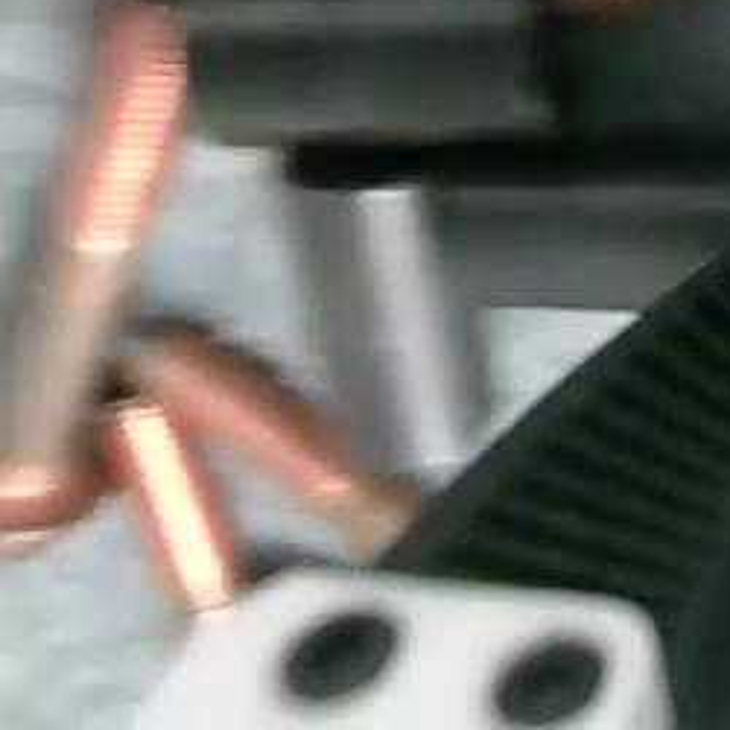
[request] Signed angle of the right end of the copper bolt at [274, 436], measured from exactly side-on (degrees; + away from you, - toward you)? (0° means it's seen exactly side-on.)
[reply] 4
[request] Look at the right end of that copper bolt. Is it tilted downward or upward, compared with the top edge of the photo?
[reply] Down
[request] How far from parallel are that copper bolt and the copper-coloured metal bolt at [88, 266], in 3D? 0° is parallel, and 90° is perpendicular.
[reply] 69 degrees
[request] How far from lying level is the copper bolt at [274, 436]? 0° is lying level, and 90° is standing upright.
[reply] 2 degrees
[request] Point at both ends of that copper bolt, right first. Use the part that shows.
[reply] [400, 534] and [143, 335]
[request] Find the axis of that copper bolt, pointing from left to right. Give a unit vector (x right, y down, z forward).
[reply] [0.76, 0.65, 0.08]
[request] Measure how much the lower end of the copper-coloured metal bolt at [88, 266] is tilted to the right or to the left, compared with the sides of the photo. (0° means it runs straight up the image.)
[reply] 14 degrees left
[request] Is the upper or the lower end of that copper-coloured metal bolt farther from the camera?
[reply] Lower
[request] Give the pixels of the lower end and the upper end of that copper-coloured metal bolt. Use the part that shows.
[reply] [18, 553] and [156, 4]
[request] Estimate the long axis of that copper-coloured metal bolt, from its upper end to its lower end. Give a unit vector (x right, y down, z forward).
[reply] [-0.22, 0.72, 0.66]
